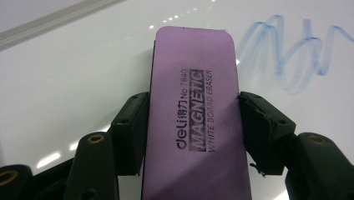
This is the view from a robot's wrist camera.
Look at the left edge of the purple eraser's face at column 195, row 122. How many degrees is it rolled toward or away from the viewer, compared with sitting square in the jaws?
4 deg toward
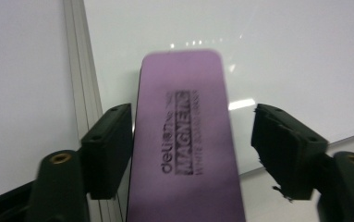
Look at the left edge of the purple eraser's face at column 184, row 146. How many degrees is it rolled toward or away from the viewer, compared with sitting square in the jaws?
1 deg away
